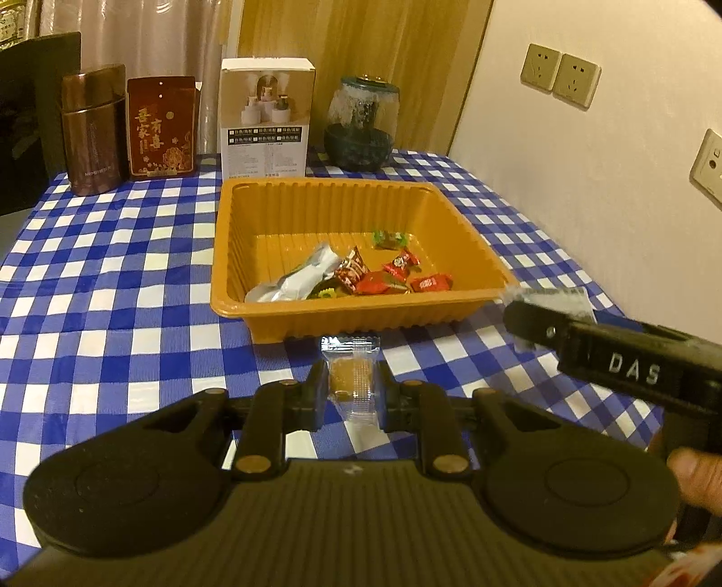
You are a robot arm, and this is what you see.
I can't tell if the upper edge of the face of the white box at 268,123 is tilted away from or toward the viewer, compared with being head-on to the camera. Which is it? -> toward
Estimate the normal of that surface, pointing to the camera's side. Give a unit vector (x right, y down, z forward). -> x=0.32, y=0.70, z=-0.64
